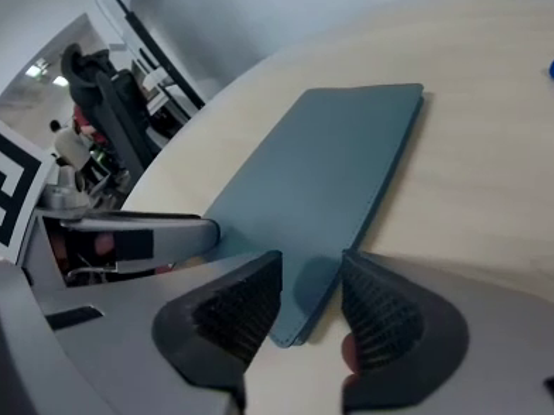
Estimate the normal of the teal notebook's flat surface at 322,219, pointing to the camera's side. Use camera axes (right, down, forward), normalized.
[-0.54, -0.46, -0.70]
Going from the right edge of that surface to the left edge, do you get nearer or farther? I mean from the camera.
Farther.
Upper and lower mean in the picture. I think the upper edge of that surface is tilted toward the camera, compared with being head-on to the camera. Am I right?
No.
